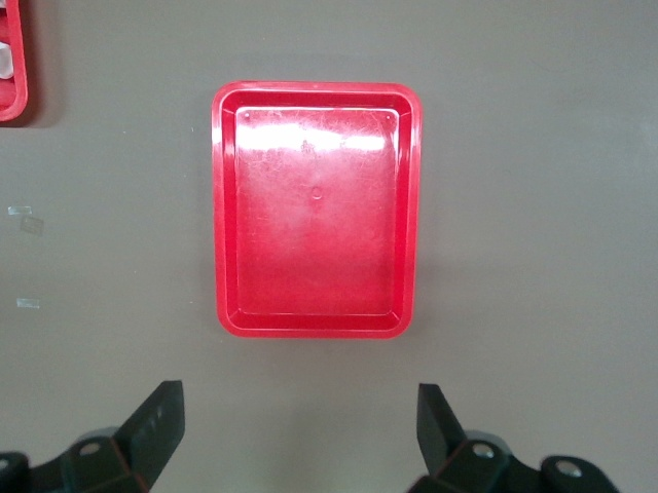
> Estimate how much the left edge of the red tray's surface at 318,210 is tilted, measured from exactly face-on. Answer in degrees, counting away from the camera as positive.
1
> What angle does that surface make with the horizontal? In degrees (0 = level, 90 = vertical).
0 degrees.
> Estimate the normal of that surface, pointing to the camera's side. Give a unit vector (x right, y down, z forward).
(0.01, 0.15, -0.99)
